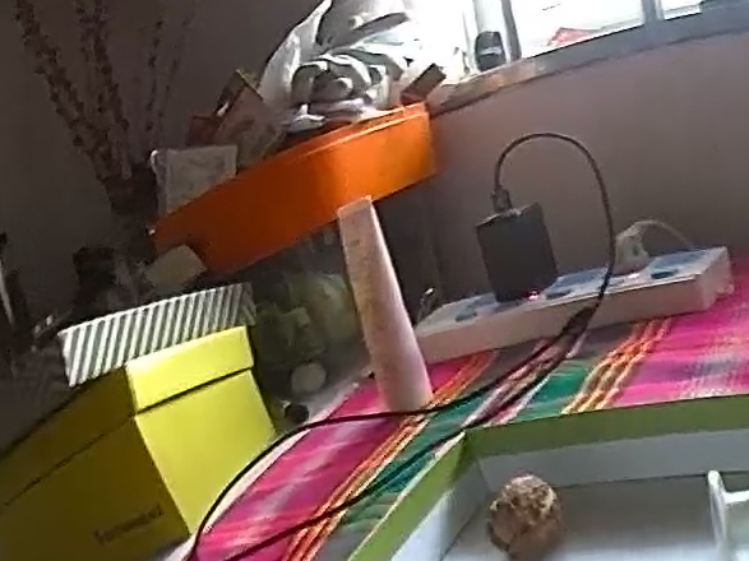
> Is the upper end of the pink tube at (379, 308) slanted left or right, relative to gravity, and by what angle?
Right by 3°.
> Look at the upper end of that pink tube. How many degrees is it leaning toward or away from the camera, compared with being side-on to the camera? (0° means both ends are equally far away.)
Toward by 6°.
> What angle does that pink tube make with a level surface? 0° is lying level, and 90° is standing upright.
85°.
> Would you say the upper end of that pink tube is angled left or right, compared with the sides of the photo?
Left.
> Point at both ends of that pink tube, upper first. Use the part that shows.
(353, 201) and (411, 414)
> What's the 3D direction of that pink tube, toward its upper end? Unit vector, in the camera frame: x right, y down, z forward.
x=-0.32, y=-0.95, z=-0.06
